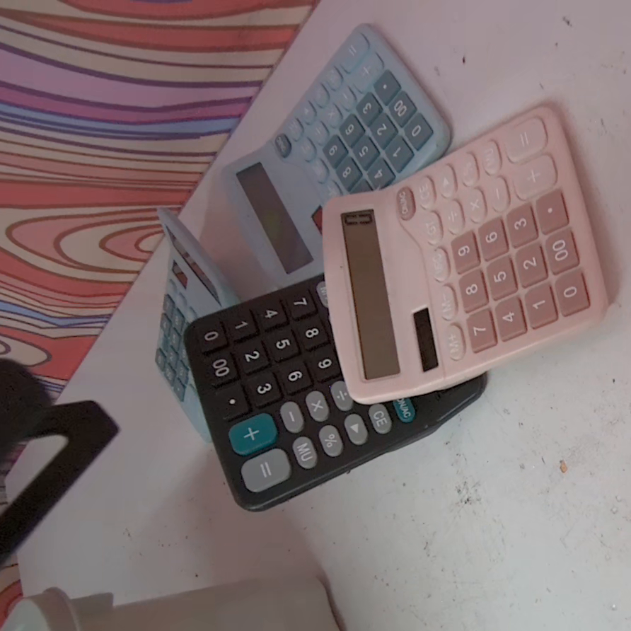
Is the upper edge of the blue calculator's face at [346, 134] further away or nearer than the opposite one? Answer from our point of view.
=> Further away
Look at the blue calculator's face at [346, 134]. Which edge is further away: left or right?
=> Left
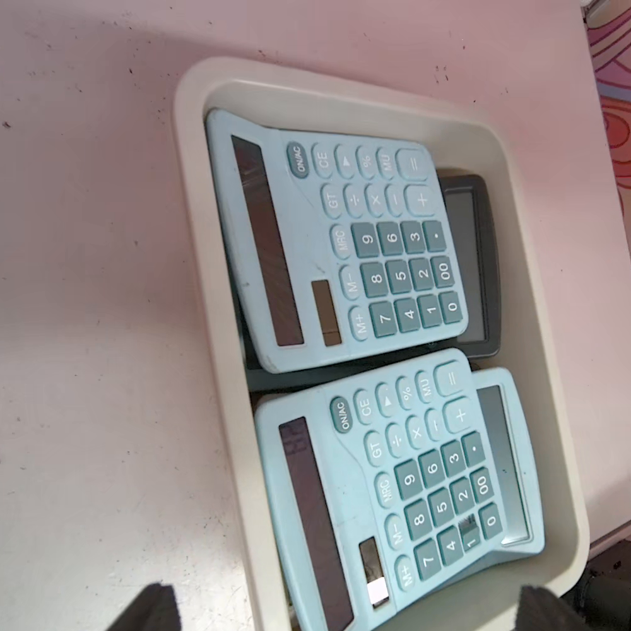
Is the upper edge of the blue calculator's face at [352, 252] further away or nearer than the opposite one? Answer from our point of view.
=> Further away
